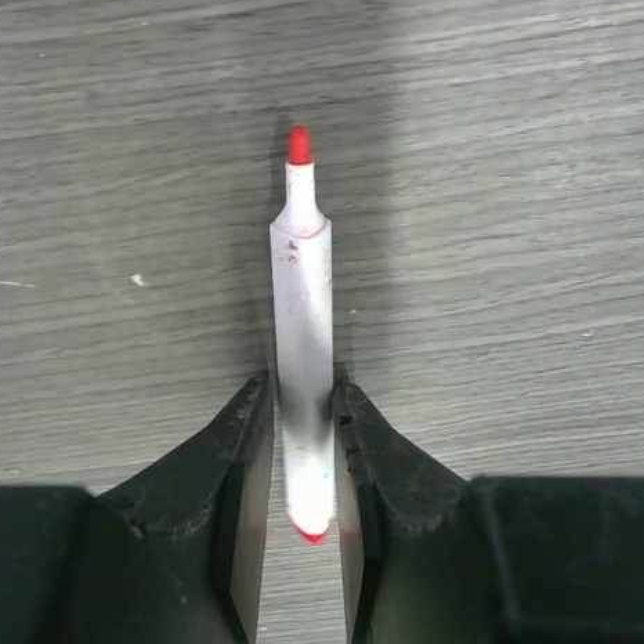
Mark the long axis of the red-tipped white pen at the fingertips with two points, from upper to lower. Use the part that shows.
[299, 126] and [309, 542]
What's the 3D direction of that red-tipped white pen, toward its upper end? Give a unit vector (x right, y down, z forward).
x=-0.01, y=-0.86, z=-0.50
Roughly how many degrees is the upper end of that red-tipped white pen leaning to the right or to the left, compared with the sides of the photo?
1 degree to the left.
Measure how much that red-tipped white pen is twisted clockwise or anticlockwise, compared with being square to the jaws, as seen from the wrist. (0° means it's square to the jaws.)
1 degree anticlockwise.
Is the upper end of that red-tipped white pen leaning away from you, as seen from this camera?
Nope.
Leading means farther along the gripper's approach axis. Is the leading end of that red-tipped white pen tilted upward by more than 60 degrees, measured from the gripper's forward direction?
Yep.
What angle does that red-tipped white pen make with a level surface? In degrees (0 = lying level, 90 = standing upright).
2 degrees.
